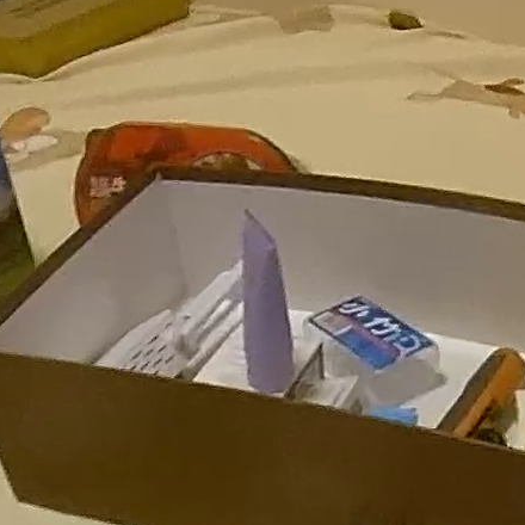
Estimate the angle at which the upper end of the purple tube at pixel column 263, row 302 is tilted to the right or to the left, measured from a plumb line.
2° right.
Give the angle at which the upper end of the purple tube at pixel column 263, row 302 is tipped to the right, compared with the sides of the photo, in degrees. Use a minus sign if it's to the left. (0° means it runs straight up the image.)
-5
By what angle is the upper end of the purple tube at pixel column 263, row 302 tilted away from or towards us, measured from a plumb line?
2° towards.
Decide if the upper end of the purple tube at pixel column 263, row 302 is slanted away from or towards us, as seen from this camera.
Towards.
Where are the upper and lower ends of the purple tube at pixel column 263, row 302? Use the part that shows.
column 255, row 211 and column 270, row 393
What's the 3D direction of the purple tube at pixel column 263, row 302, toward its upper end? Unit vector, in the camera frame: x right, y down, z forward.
[-0.06, -0.85, -0.53]
